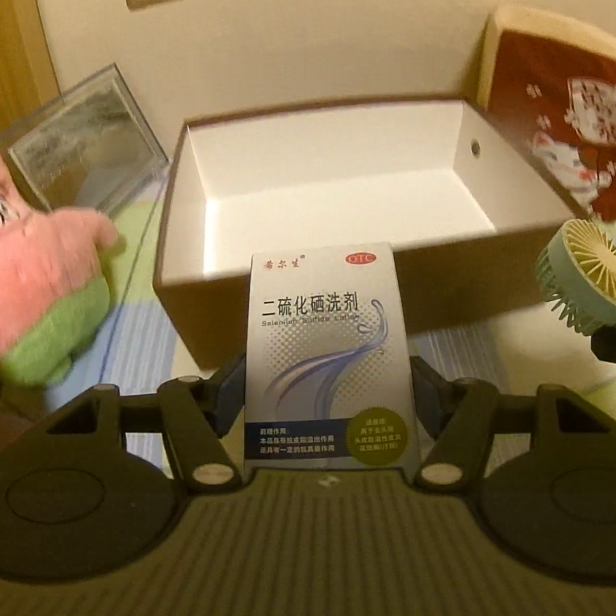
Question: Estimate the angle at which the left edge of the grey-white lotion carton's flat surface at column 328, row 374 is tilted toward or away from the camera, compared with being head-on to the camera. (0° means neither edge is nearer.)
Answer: away by 3°

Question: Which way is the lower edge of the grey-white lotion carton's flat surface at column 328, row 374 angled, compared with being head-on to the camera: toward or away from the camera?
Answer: toward

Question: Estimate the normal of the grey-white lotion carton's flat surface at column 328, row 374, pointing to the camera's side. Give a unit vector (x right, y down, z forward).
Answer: x=-0.10, y=-0.48, z=-0.87

